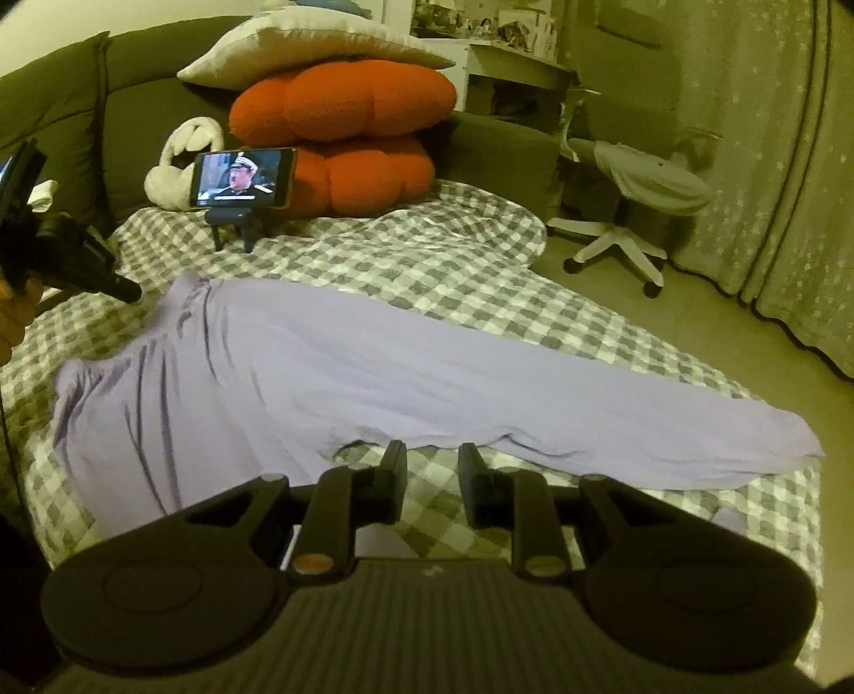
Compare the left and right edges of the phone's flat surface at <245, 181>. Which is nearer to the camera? the right edge
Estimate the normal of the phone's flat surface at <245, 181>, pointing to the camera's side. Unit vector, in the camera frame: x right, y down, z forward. (-0.14, 0.22, -0.97)
